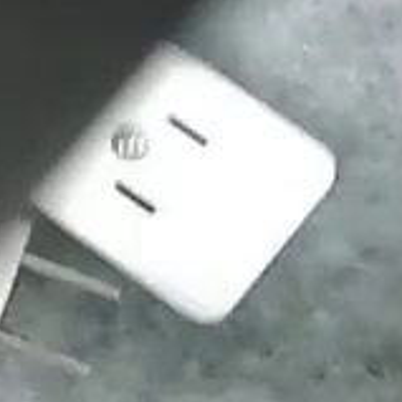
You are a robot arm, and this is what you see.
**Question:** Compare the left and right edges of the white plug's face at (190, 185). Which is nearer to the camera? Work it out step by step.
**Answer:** Normal (right, down, forward): x=0.20, y=-0.10, z=-0.98
Result: The left edge

